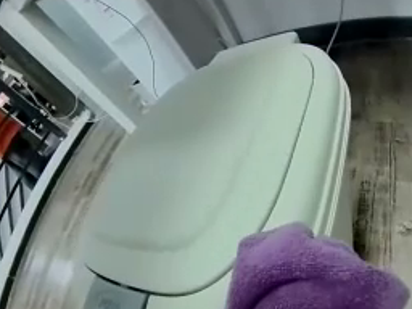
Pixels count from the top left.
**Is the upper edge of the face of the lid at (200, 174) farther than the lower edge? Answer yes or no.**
Yes.

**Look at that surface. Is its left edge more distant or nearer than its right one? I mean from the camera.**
More distant.

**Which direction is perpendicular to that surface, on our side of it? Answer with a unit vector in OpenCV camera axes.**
[-0.52, -0.66, -0.54]

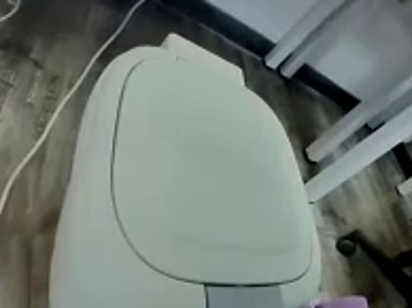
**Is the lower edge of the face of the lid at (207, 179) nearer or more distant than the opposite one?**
Nearer.

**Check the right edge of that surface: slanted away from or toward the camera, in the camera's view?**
Away from the camera.

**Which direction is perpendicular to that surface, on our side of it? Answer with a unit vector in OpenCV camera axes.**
[0.48, -0.59, -0.66]

